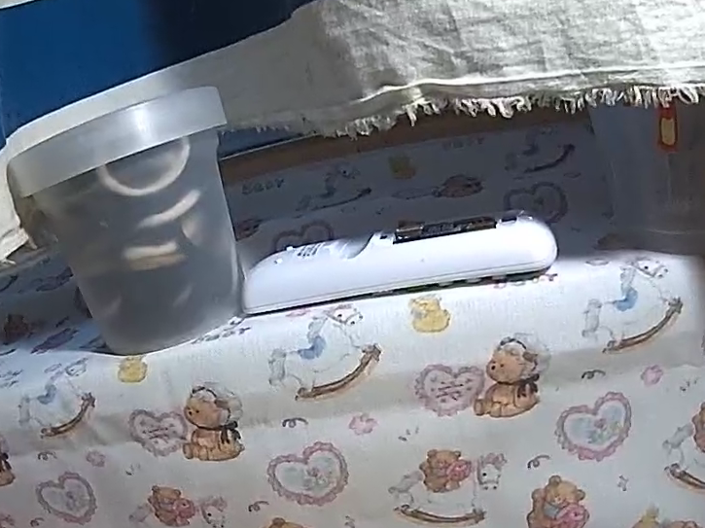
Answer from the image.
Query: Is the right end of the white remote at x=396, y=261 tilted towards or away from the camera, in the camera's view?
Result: Towards
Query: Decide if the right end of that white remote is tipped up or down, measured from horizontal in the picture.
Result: Up
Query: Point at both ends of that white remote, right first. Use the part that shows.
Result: x=555, y=238 and x=238, y=291
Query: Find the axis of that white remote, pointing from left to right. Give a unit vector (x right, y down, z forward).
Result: (0.95, -0.17, -0.25)
